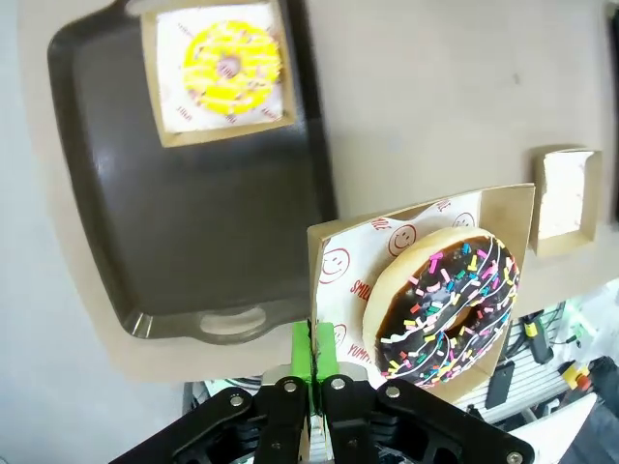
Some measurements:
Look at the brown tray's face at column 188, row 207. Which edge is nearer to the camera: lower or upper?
upper
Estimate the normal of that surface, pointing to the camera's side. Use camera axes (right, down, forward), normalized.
x=0.08, y=0.34, z=-0.94
